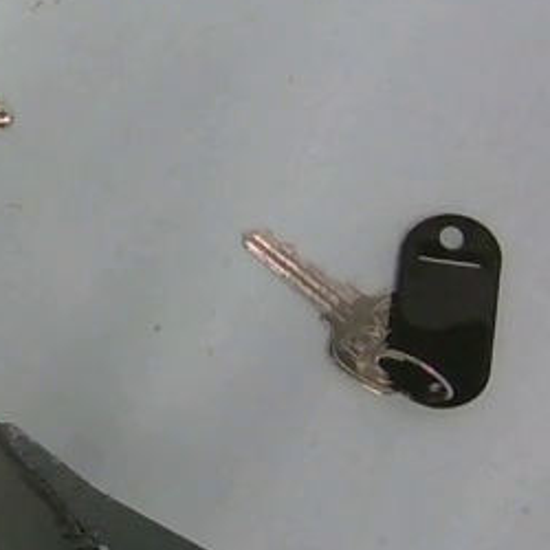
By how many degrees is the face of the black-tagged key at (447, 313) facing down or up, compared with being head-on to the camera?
Up by 13 deg
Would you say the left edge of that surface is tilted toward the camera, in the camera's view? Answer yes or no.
Yes
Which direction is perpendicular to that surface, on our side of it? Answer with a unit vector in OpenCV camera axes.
x=0.15, y=-0.26, z=-0.96
